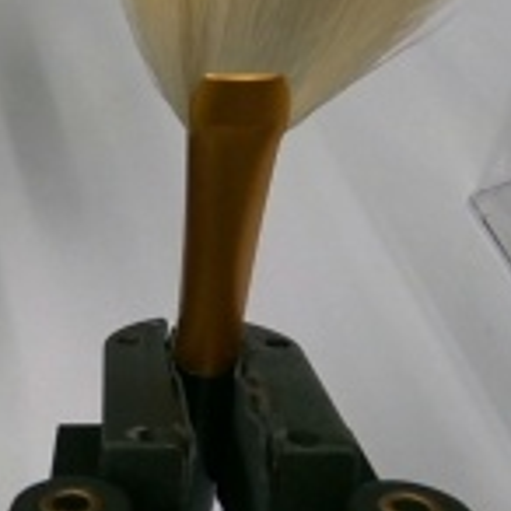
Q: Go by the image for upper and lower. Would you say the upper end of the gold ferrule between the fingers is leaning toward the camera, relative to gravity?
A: No
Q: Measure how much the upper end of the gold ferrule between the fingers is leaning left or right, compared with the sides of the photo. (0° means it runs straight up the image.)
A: Right by 7 deg
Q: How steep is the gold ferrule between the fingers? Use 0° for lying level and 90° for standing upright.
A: 63 deg
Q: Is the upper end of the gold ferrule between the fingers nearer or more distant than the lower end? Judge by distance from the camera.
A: Nearer
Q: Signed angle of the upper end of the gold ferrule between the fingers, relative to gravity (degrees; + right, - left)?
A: 9
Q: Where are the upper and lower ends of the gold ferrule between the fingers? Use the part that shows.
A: 241,71 and 206,376
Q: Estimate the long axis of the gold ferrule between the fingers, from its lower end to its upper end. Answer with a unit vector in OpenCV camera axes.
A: [0.12, -0.86, -0.50]
